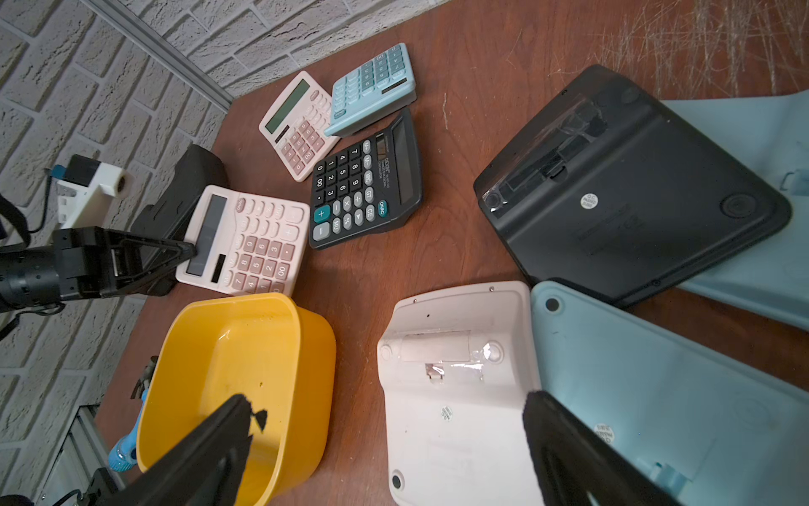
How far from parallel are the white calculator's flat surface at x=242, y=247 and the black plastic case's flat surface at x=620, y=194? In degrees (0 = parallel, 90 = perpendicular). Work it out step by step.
Normal (right, down, forward): [-0.10, -0.15, -0.98]
Other normal: [-0.62, -0.06, -0.78]
Result: 33°
